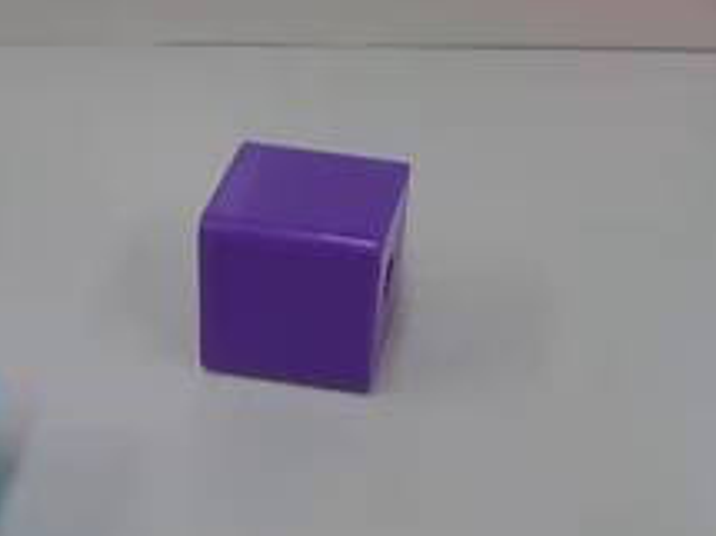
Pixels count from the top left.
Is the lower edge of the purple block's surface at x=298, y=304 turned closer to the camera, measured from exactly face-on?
no

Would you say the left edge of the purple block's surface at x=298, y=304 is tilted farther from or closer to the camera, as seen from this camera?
farther

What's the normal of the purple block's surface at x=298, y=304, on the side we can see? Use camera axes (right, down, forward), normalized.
(-0.15, 0.40, -0.91)

